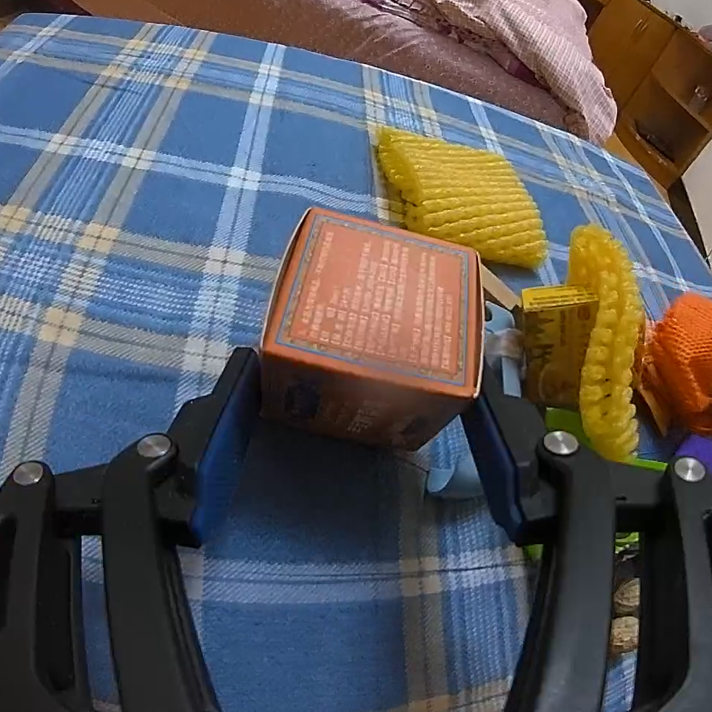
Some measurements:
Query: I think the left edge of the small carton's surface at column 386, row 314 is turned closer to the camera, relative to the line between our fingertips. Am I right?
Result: Yep.
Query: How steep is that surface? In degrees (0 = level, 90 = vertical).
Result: 13 deg.
